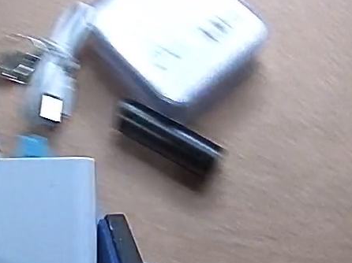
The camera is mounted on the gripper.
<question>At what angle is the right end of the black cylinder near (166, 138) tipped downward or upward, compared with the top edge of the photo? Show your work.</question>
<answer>Ends: right (216, 167); left (114, 109)
Result: Down by 30°</answer>
